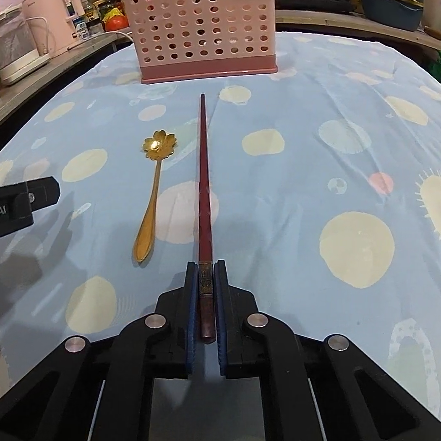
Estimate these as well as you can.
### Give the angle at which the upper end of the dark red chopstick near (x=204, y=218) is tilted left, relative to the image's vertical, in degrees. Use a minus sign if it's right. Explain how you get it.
Ends: upper (x=202, y=94); lower (x=207, y=343)
Result: 1

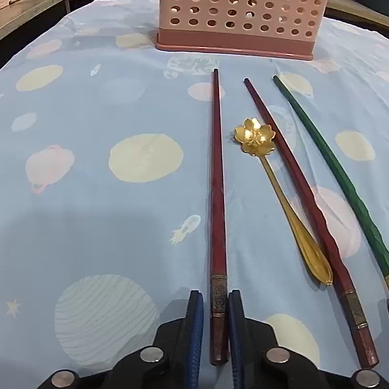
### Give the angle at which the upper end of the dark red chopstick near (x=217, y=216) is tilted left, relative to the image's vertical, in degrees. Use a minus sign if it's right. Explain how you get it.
Ends: upper (x=216, y=68); lower (x=218, y=365)
Result: 0

